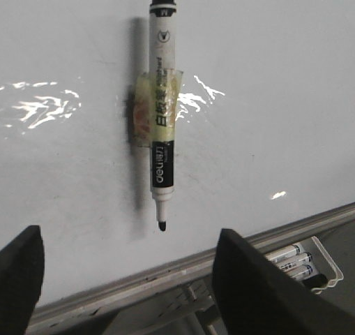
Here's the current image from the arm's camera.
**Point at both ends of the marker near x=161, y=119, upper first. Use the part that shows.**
x=160, y=0 and x=163, y=230

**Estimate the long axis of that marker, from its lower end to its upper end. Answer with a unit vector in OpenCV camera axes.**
[0.00, -0.98, -0.20]

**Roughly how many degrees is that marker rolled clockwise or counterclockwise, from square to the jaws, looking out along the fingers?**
CCW by 4°.

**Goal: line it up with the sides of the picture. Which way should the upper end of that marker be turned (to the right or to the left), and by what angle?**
Turn it right by 1°.

